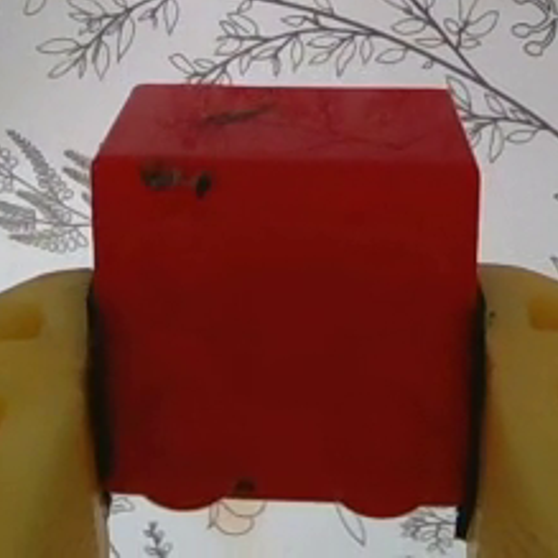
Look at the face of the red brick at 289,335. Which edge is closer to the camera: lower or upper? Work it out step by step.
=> Normal (right, down, forward): (-0.04, 0.45, -0.89)
Result: the upper edge
